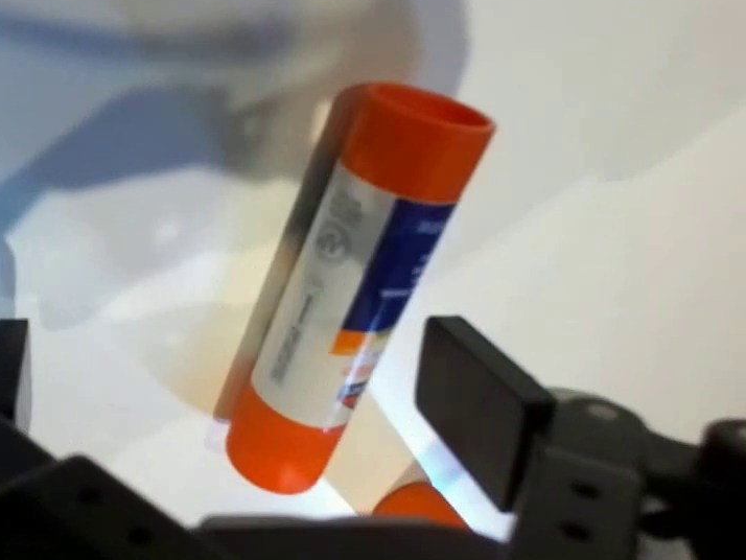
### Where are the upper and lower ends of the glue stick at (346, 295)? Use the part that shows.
(437, 94) and (259, 486)

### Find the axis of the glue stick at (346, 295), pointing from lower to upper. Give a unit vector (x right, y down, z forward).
[0.36, -0.82, -0.44]

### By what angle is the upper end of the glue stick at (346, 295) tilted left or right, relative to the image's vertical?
Right by 24°

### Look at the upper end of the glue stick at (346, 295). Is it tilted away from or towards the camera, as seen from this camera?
Towards

